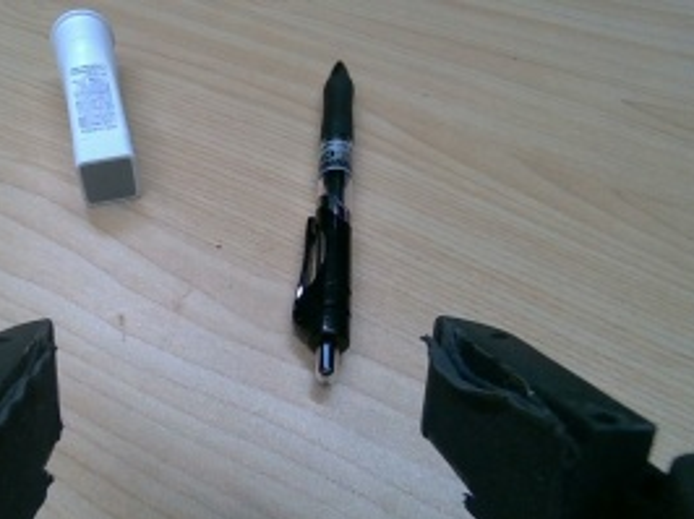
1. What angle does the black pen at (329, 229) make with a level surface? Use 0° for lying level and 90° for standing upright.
3°
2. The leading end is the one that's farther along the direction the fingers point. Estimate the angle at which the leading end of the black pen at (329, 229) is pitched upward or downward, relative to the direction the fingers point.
40° up
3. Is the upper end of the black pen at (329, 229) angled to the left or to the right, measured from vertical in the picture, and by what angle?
5° right
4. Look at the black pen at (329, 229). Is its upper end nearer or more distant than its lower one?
more distant
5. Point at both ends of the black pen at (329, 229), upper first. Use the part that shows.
(343, 63) and (315, 381)
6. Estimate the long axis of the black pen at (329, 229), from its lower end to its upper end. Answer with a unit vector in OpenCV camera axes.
x=0.04, y=-0.78, z=0.63
